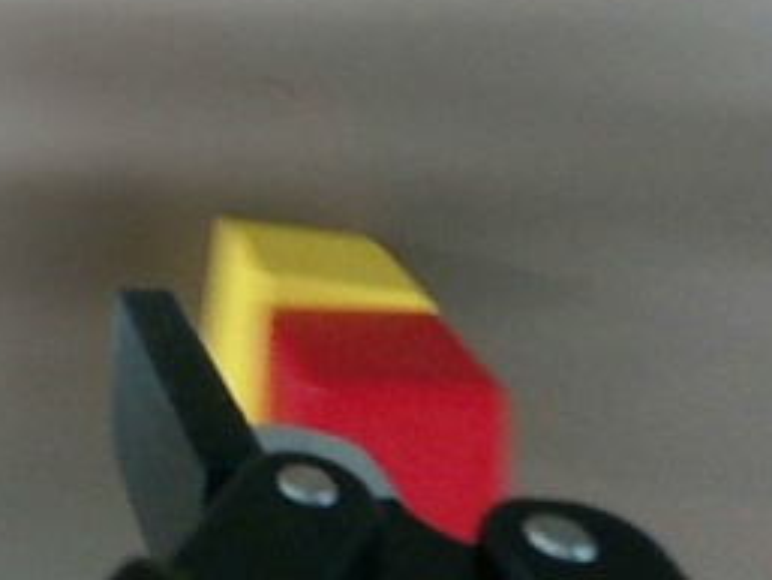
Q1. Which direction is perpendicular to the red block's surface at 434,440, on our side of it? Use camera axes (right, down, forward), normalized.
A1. [0.28, 0.36, -0.89]

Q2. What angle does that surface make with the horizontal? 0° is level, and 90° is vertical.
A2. 1 degree

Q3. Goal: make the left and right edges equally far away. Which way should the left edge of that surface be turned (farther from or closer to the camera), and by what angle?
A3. turn it 19 degrees farther from the camera

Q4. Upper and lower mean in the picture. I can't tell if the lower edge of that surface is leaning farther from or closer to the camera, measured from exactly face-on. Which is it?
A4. farther from the camera

